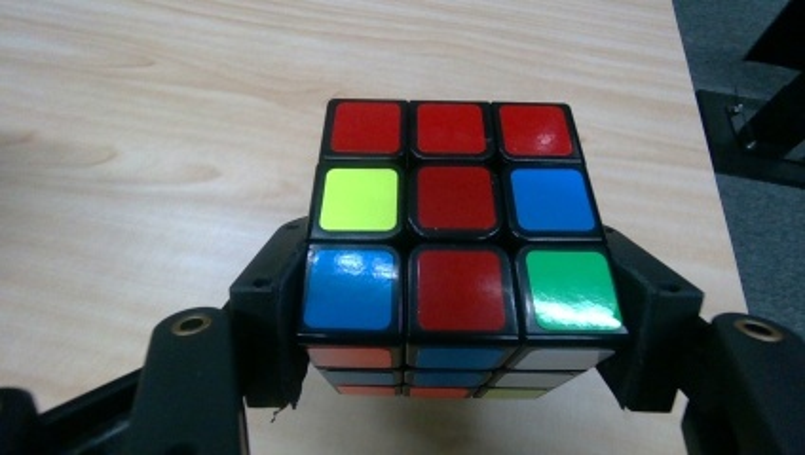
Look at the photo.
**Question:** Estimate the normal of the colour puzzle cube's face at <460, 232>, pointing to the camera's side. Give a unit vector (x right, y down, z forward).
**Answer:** [-0.01, -0.47, -0.88]

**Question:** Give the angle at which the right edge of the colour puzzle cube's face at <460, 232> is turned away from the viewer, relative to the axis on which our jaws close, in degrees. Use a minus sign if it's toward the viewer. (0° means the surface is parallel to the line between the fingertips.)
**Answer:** -1

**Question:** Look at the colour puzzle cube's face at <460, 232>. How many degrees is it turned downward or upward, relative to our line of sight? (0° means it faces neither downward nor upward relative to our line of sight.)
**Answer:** 28° upward

